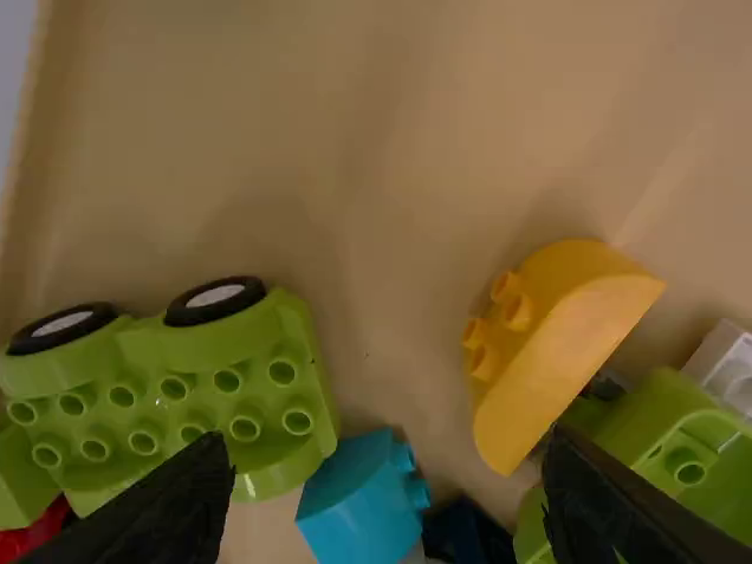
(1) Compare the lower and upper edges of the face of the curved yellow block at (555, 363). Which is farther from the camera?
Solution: Lower
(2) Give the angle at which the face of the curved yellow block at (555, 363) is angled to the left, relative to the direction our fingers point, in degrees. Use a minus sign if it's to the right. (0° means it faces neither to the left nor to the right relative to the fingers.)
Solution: 8
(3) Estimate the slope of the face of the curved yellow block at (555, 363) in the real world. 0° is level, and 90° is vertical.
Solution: 6 degrees
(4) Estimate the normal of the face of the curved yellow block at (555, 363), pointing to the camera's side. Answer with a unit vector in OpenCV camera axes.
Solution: (-0.16, 0.25, -0.95)
